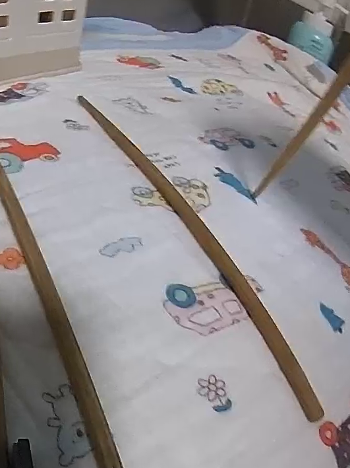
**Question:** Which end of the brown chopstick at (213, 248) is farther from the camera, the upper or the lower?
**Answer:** upper

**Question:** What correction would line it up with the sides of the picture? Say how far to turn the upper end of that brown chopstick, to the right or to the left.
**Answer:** turn it right by 37 deg

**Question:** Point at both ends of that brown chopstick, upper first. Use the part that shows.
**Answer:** (76, 97) and (317, 421)

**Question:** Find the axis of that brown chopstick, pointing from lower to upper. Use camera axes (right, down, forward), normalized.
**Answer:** x=-0.53, y=-0.70, z=0.48

